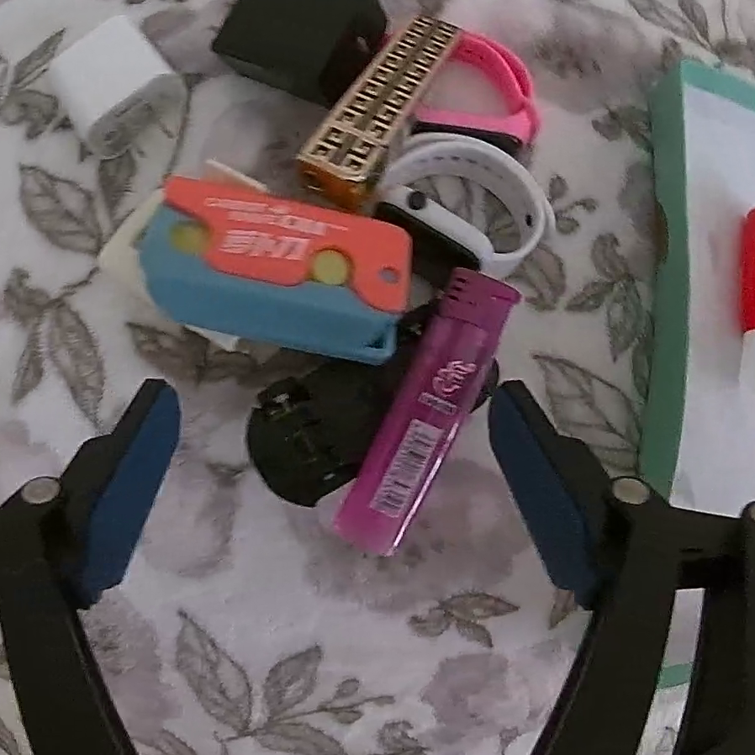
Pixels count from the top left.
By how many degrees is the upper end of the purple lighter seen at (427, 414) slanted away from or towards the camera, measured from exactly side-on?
1° away from the camera.
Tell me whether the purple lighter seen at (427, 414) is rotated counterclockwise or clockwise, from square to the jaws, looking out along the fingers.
Clockwise.
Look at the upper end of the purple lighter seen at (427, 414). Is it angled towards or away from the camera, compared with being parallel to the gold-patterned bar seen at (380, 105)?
Towards the camera.
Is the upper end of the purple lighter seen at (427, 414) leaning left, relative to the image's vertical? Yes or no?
No.
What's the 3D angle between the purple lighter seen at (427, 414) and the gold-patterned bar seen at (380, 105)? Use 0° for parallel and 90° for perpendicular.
11°.
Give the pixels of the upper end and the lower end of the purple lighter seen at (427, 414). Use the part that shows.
(491, 278) and (355, 545)
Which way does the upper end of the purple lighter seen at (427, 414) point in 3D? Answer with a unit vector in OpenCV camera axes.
[0.45, -0.89, 0.04]
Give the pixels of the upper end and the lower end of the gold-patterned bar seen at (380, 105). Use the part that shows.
(440, 15) and (320, 196)
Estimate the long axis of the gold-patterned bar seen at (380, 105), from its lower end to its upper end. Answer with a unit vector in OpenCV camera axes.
[0.45, -0.87, 0.22]
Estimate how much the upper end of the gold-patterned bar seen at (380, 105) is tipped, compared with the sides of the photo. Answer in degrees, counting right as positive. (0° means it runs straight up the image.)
34
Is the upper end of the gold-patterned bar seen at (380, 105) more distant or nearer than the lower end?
More distant.
